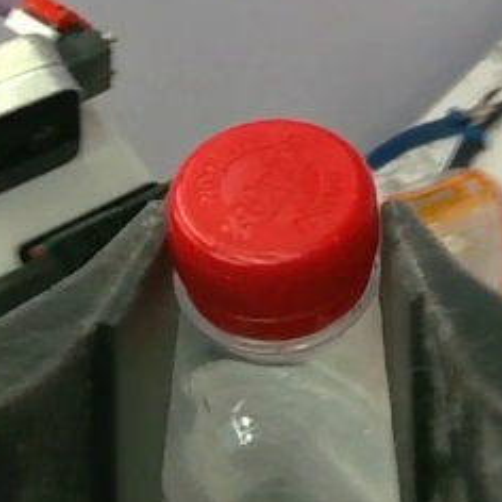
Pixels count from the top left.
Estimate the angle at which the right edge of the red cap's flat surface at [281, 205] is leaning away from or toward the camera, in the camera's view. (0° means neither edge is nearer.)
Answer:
6° toward
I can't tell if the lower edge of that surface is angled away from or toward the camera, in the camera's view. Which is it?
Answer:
Toward
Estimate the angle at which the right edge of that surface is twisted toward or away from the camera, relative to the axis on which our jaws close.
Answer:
1° toward
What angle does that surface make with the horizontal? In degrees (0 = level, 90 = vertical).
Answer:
32°
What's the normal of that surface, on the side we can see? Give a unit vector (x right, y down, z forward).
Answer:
x=-0.11, y=-0.60, z=-0.80
